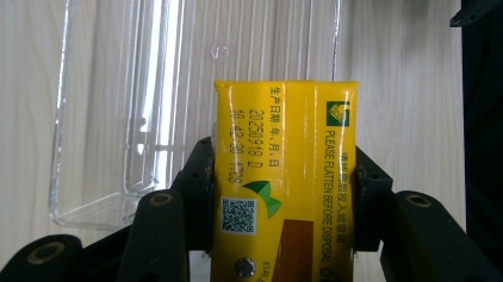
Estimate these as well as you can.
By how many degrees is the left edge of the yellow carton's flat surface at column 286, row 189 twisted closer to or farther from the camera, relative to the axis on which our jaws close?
0°
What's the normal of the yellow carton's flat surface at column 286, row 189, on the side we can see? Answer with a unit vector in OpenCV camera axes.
[0.01, -0.03, -1.00]
